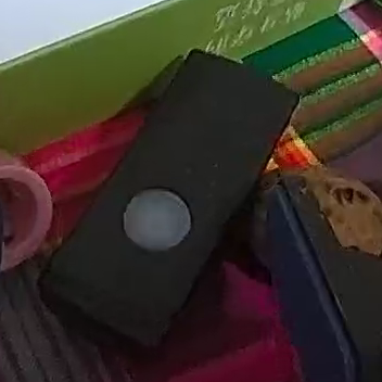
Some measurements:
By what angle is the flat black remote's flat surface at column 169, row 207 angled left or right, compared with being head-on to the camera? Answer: 7° right
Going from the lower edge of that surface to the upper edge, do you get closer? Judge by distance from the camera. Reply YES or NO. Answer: NO
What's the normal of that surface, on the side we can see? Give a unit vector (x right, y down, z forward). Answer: x=0.13, y=-0.38, z=-0.92
